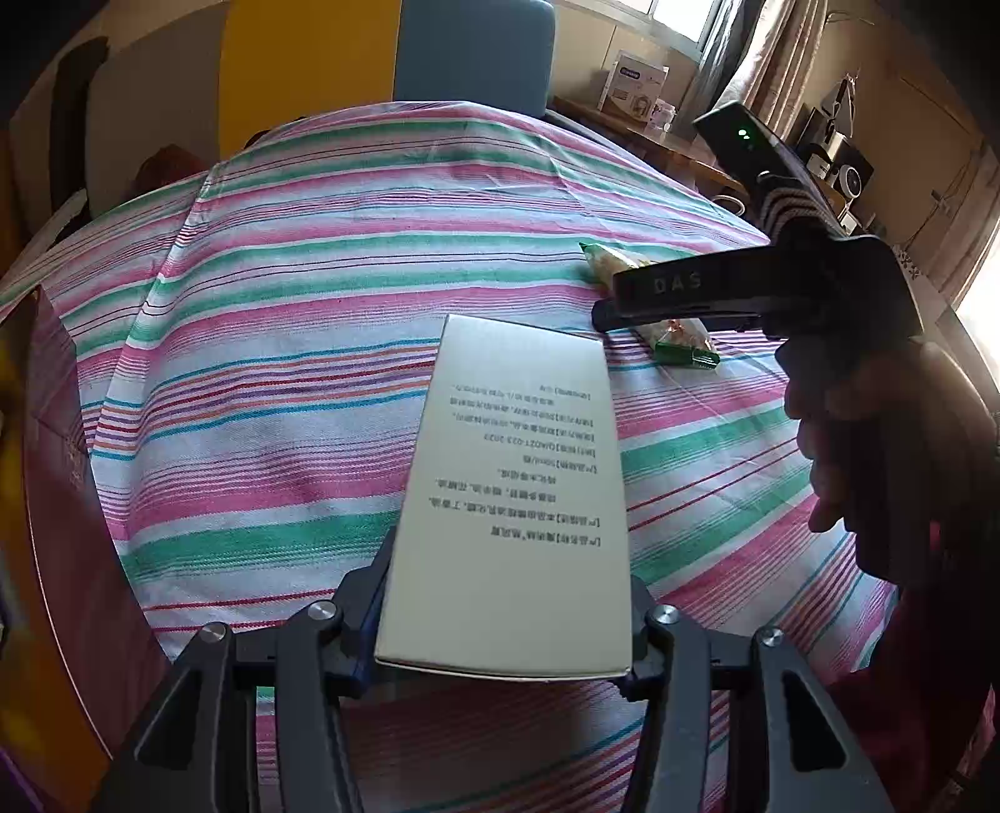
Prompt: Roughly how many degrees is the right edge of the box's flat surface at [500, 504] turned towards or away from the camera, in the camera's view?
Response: 8 degrees away

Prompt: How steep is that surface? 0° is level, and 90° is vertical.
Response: 5 degrees

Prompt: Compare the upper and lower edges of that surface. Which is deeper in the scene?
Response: upper

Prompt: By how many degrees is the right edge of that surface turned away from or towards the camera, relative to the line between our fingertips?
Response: 5 degrees away

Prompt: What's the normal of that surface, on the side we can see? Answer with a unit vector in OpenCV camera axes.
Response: [0.12, -0.58, -0.80]

